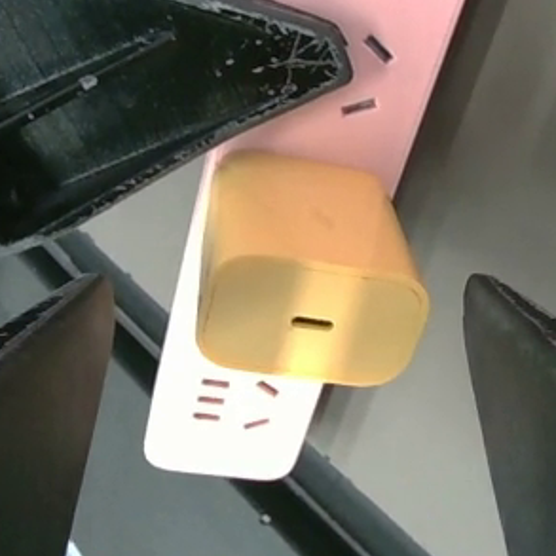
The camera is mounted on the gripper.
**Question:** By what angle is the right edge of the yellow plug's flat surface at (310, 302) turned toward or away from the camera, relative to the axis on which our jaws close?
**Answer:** 0°

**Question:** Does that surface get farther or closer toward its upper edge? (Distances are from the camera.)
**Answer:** Closer

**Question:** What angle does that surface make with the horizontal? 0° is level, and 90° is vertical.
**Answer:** 46°

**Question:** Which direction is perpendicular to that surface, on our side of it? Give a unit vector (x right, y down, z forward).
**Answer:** [-0.03, 0.54, -0.84]

